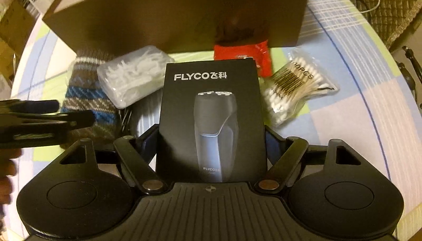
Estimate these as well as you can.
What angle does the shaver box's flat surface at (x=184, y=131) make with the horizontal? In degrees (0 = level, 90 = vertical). 5°.
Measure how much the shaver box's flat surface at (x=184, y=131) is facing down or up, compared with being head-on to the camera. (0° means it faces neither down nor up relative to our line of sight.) 16° up.
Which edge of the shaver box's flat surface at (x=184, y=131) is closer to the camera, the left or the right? Right.
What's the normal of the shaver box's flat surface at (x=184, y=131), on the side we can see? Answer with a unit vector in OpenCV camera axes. [-0.10, -0.33, -0.94]
